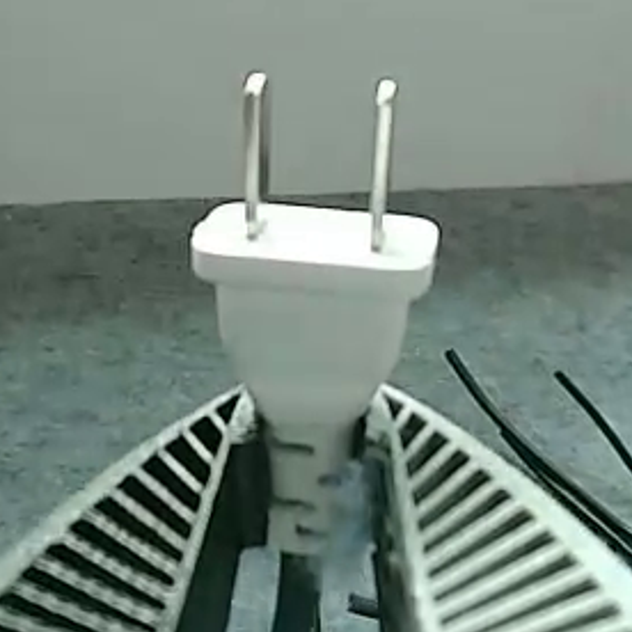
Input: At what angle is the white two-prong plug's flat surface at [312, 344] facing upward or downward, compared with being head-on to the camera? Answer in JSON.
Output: {"direction": "down", "degrees": 42}
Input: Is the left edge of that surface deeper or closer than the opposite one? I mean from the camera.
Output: deeper
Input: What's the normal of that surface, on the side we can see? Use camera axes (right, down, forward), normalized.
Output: x=-0.13, y=0.64, z=-0.75
